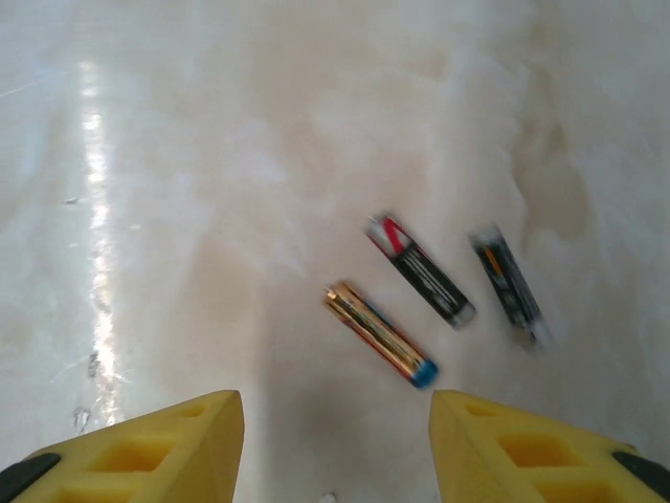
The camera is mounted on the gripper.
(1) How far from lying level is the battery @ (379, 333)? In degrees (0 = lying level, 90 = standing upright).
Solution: 2 deg
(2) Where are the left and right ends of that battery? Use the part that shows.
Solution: (328, 286) and (432, 382)
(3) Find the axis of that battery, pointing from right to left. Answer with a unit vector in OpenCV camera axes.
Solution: (-0.73, -0.68, -0.03)
